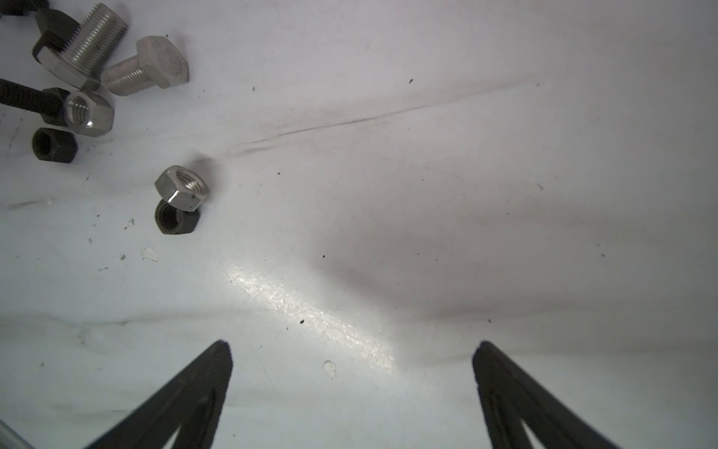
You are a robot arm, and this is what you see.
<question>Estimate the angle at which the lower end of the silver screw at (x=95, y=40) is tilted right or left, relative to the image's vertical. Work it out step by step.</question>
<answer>Ends: lower (x=75, y=69); upper (x=114, y=12)
Result: Left by 35 deg</answer>
